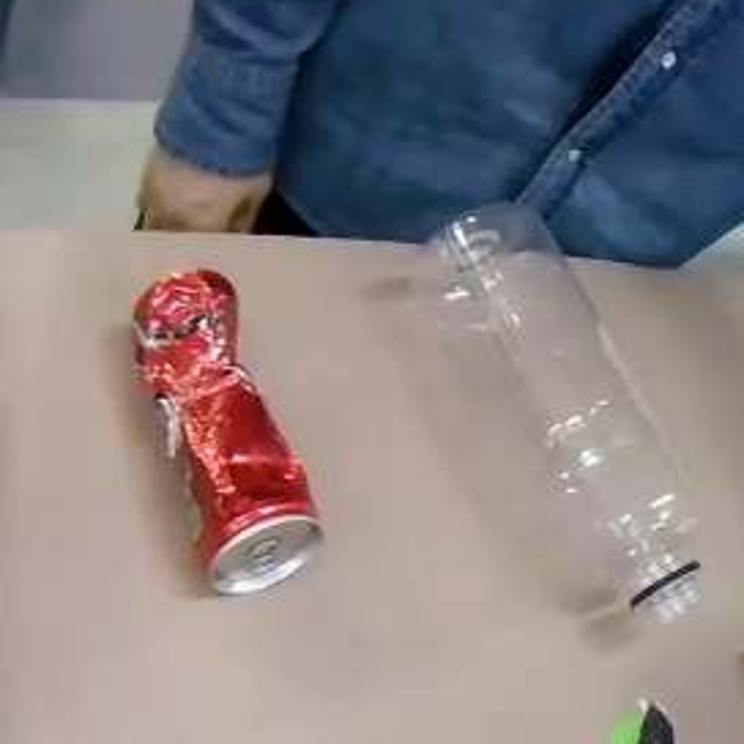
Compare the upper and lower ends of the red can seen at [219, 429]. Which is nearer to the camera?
The lower end.
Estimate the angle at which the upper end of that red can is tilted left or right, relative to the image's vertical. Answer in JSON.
{"direction": "left", "degrees": 23}
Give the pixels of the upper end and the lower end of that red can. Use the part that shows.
[160, 279] and [288, 575]
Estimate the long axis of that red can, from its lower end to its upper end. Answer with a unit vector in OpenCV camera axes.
[-0.43, -0.78, 0.45]
